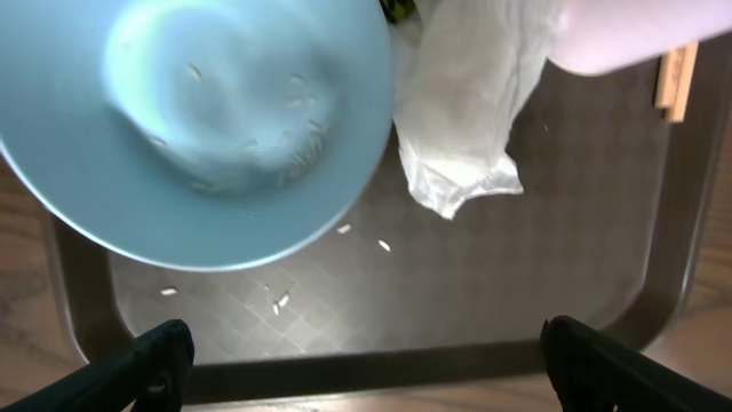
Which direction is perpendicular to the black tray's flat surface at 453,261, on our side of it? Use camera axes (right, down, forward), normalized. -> [0.13, 0.21, -0.97]
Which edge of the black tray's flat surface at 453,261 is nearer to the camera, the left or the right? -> Left
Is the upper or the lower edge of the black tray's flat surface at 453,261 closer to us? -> Upper
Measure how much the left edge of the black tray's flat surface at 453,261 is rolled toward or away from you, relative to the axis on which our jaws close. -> 8° toward
